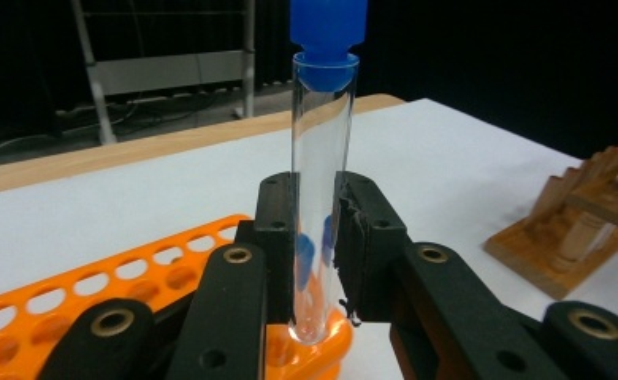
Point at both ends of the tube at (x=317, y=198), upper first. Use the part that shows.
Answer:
(x=326, y=53) and (x=308, y=344)
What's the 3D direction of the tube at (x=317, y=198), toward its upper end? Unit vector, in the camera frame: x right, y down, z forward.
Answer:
[0.04, -0.85, -0.53]
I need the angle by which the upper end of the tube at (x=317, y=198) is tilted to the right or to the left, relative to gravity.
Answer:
left by 5 degrees
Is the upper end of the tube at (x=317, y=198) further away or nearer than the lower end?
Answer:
nearer
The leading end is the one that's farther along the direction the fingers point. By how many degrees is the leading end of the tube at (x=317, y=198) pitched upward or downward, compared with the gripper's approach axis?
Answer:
down by 75 degrees
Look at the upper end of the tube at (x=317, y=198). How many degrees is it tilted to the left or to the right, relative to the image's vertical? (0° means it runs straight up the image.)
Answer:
right by 4 degrees
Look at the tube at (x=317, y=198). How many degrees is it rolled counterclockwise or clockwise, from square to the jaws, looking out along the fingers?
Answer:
0 degrees
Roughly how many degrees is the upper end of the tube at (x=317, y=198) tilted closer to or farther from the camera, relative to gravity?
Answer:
farther by 2 degrees
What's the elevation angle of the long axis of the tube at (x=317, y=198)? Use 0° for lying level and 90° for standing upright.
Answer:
85 degrees
